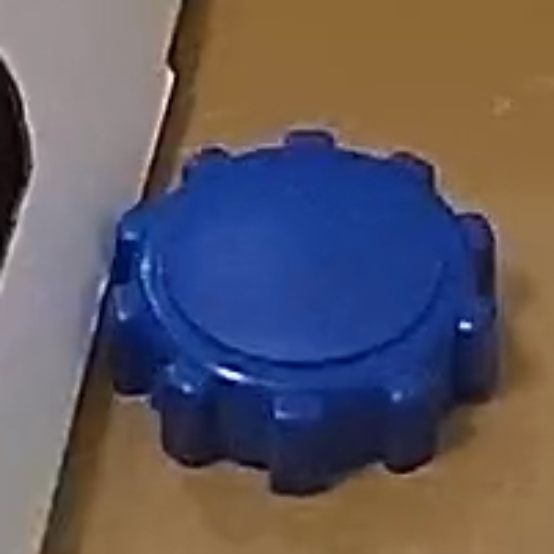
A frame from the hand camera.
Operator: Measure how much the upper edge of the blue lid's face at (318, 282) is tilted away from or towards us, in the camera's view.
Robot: Away by 40°
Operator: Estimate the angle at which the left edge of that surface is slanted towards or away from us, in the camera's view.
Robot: Towards by 1°
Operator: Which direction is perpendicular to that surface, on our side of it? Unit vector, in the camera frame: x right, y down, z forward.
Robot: (0.00, -0.64, -0.77)
